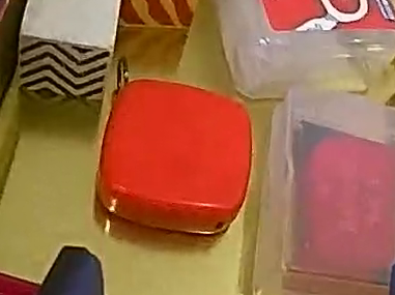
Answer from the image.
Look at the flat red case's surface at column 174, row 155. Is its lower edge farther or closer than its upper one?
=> closer
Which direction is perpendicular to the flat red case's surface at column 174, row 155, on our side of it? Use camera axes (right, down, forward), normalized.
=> [0.15, -0.38, -0.91]
